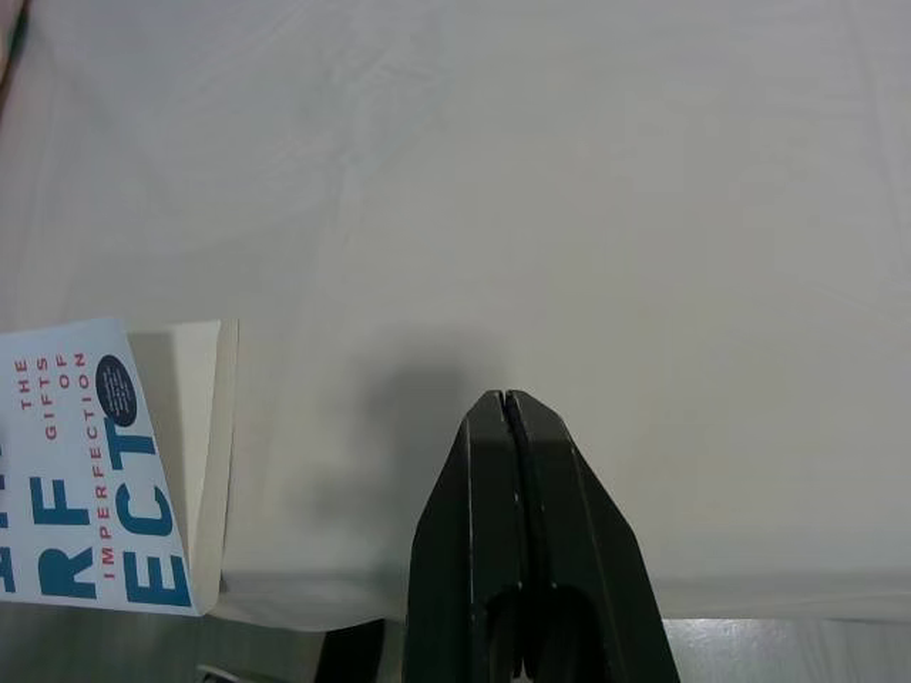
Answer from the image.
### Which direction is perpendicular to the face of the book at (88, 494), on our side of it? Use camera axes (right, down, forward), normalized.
x=-0.35, y=0.08, z=-0.93

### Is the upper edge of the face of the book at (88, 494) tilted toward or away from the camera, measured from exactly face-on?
Toward.

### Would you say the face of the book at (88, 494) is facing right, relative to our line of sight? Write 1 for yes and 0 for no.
0

